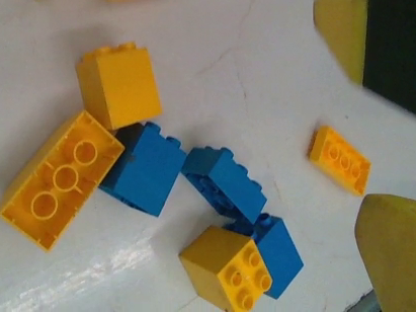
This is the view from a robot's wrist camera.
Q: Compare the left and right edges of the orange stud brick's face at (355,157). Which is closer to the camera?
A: the left edge
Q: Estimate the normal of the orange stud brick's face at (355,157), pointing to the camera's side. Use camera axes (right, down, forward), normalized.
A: (0.57, 0.06, -0.82)
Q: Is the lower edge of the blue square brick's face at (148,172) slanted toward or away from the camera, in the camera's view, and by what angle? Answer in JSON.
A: {"direction": "away", "degrees": 7}
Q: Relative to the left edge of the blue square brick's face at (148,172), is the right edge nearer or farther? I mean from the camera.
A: farther
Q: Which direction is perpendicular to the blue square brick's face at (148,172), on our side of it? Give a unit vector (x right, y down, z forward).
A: (0.62, 0.06, -0.78)
